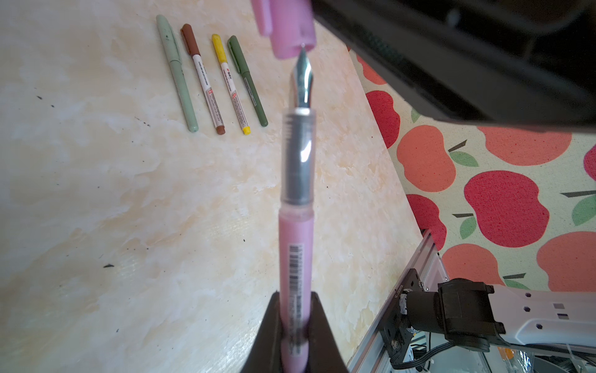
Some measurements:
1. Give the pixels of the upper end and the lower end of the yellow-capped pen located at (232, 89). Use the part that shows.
(213, 34) and (247, 134)
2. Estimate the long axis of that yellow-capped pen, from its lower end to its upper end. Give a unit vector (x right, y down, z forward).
(-0.34, -0.94, 0.05)
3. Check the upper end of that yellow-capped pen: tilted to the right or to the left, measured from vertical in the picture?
to the left
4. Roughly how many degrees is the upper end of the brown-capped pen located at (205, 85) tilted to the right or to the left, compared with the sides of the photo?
19° to the left
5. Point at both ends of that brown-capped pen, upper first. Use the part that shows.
(185, 24) and (222, 134)
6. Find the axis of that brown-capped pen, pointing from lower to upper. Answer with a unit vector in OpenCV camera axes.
(-0.36, -0.93, 0.05)
